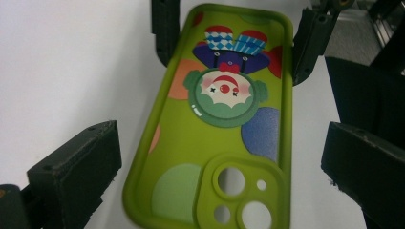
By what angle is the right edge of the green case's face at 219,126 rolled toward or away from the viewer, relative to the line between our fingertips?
1 deg toward the viewer.

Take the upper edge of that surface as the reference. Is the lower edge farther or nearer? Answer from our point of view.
Nearer.

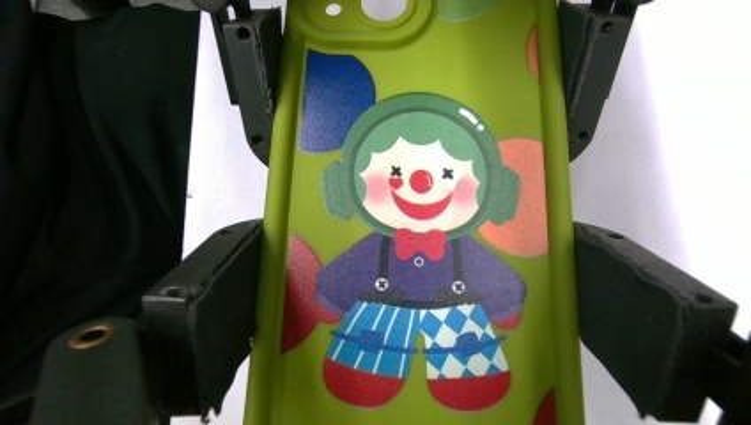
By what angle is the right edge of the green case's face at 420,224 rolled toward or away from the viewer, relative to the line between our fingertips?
2 deg toward the viewer.

